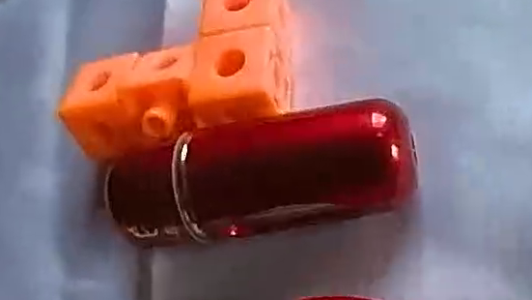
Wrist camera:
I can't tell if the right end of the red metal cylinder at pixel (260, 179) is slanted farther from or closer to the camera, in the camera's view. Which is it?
closer
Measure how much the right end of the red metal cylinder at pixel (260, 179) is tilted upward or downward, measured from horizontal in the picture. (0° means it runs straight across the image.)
11 degrees up
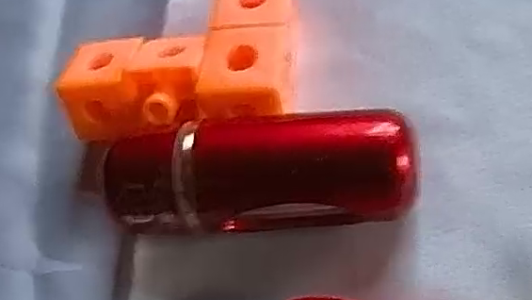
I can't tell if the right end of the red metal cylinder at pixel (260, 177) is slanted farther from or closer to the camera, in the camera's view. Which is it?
closer
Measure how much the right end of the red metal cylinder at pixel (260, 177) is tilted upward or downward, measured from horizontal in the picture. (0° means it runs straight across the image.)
5 degrees up
